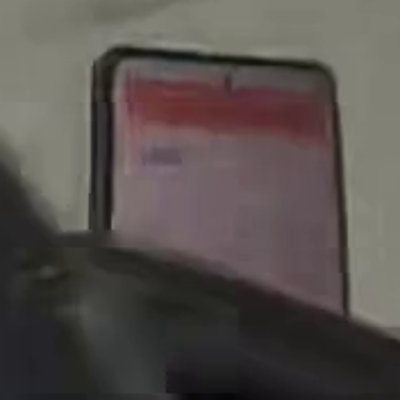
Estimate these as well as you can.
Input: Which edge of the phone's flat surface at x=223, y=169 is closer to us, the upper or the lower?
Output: the lower edge
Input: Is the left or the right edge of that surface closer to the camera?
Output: the left edge
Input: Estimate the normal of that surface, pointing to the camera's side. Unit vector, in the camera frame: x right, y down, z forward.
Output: x=0.47, y=-0.30, z=-0.83
